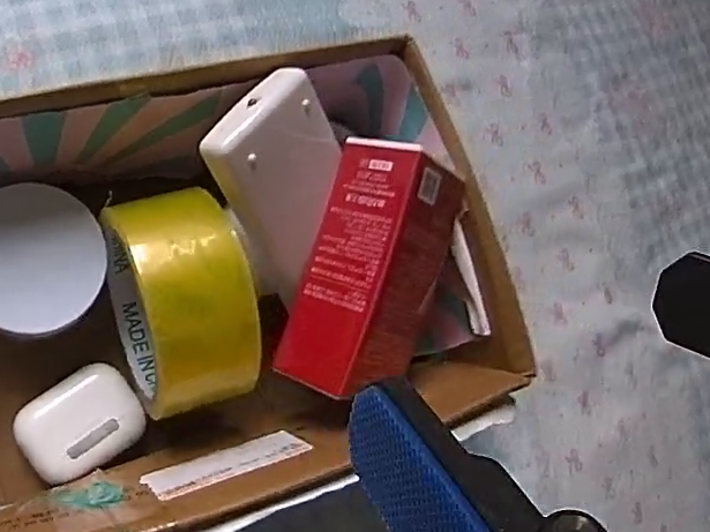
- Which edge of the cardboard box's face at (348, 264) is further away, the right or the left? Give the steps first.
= Normal (right, down, forward): x=-0.55, y=-0.23, z=-0.81
Result: left
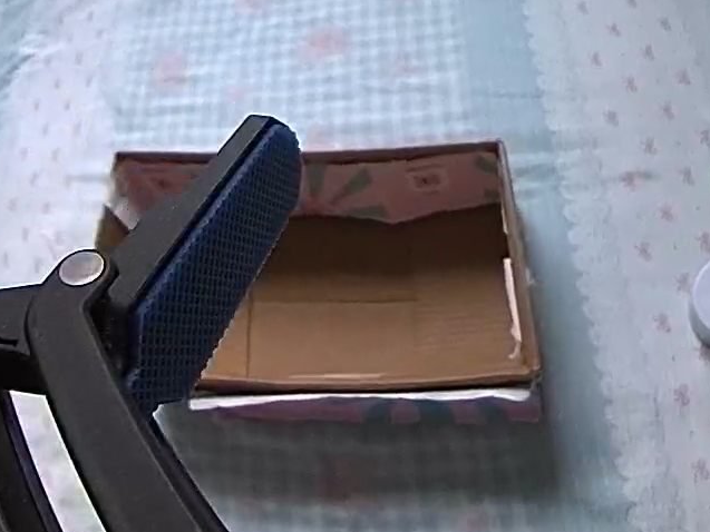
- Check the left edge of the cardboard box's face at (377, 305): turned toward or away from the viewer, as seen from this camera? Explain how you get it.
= Normal (right, down, forward): x=-0.29, y=-0.29, z=-0.91
Result: away
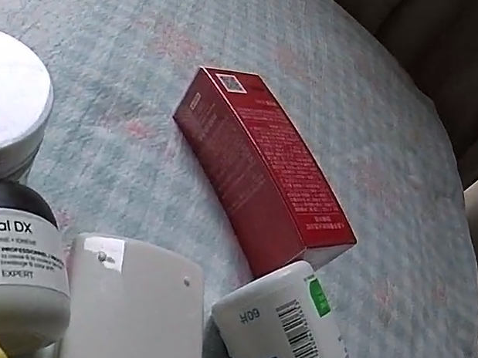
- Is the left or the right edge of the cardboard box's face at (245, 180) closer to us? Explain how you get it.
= Normal (right, down, forward): x=-0.72, y=0.02, z=-0.70
Result: right
